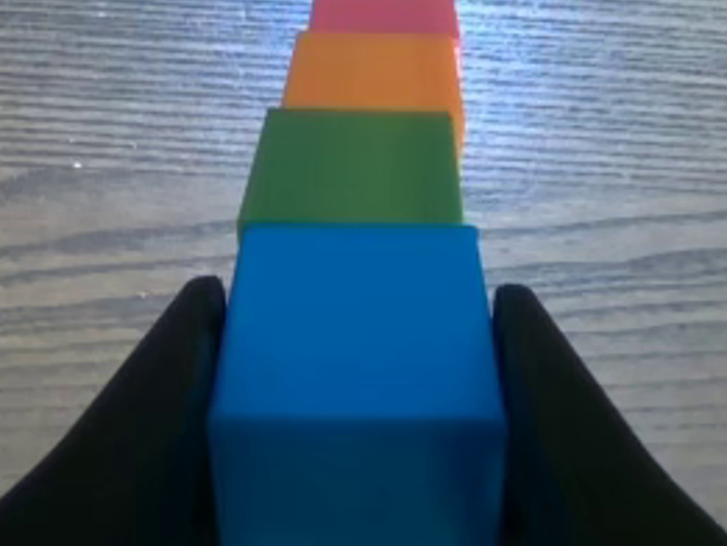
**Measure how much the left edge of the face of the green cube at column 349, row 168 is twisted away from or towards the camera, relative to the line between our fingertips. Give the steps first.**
Normal (right, down, forward): [-0.02, -0.69, -0.72]
Line between the fingertips: [1.00, 0.02, 0.01]
Result: Away from the camera by 2 deg

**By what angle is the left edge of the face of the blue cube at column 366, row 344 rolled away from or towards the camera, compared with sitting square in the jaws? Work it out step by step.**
Normal (right, down, forward): [0.02, -0.72, -0.70]
Line between the fingertips: [1.00, 0.02, 0.01]
Result: 0 deg

